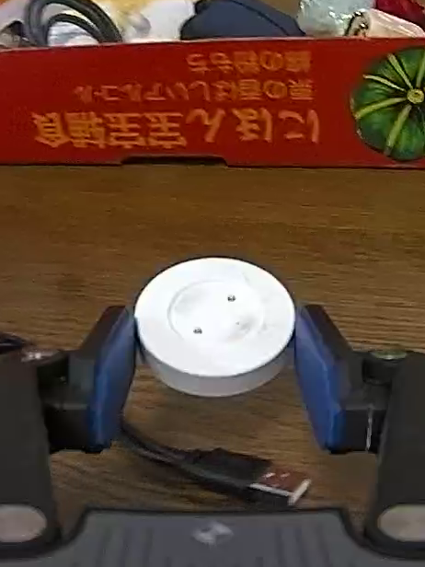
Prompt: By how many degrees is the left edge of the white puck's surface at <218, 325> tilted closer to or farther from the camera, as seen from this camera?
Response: 3 degrees farther

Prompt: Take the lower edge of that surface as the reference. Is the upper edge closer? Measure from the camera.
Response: nope

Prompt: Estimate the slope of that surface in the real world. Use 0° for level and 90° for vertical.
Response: 10 degrees

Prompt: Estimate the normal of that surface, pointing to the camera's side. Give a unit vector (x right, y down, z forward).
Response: x=-0.04, y=-0.68, z=-0.73

